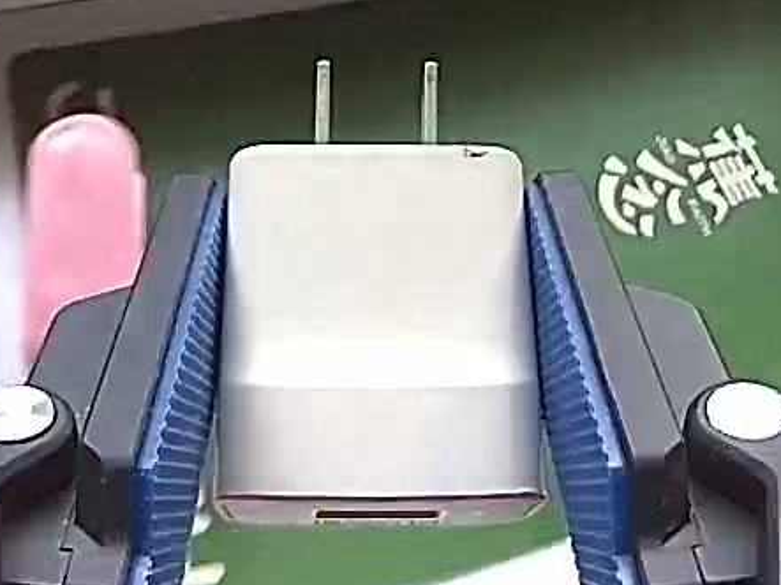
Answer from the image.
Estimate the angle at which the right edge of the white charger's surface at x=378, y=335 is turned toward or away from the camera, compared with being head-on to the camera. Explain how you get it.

Normal (right, down, forward): x=0.06, y=-0.32, z=-0.94
Result: 3 degrees away from the camera

